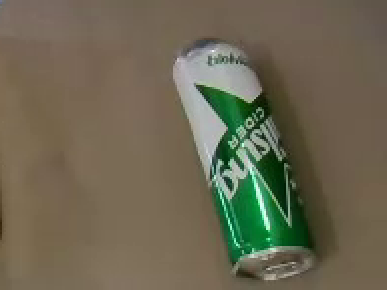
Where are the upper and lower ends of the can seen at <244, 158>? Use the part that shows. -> <202, 39> and <274, 280>
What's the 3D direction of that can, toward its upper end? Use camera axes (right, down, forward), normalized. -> (-0.22, -0.89, 0.39)
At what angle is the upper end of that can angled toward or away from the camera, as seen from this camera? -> 22° away.
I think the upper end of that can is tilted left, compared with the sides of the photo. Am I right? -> Yes.
